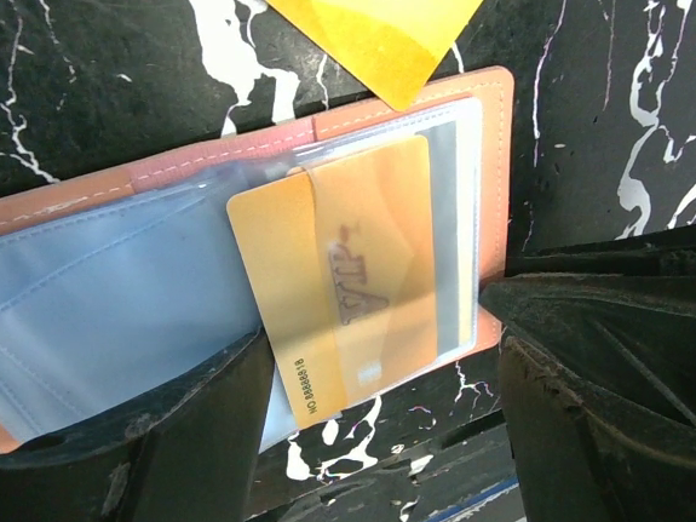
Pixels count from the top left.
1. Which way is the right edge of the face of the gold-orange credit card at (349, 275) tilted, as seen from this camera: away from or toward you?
away from me
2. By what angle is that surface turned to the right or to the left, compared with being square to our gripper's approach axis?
to the right by 29 degrees
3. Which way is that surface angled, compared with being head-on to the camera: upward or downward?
downward
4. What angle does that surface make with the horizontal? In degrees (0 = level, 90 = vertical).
4 degrees
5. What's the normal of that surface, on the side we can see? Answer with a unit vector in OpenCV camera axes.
[0.41, 0.48, -0.78]
